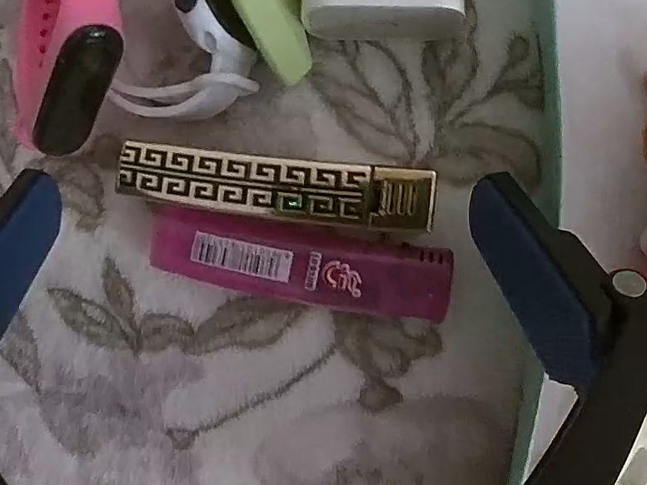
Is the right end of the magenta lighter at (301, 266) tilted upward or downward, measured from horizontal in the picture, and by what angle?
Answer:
Down by 11 degrees
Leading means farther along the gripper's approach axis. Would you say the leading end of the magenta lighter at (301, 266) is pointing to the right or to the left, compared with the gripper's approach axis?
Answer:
Left
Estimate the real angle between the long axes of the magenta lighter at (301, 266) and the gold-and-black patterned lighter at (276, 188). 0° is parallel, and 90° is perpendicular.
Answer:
4 degrees
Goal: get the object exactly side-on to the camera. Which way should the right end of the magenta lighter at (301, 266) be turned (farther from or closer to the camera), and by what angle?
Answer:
Turn it farther from the camera by 5 degrees
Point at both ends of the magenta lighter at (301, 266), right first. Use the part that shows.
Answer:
(451, 288) and (153, 230)
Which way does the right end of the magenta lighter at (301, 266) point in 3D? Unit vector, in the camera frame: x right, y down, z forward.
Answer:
(0.98, 0.19, -0.05)
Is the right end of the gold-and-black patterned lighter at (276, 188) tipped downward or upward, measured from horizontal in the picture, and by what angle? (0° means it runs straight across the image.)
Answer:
Down by 7 degrees
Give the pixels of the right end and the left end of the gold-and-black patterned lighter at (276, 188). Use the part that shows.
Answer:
(434, 203) and (118, 163)
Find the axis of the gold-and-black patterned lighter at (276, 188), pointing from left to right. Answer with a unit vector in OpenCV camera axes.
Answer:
(0.99, 0.13, -0.04)
